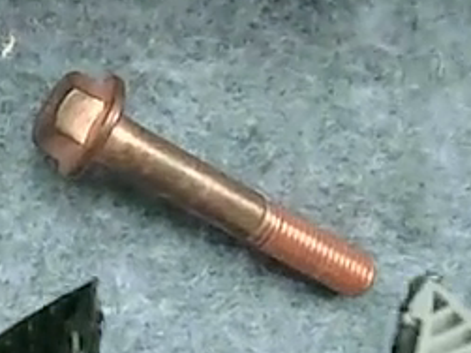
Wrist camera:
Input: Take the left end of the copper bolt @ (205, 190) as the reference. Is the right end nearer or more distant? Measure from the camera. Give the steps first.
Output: Ends: right (370, 286); left (46, 98)
Axis, left to right (right, down, forward): x=0.77, y=0.46, z=0.44
Result: more distant
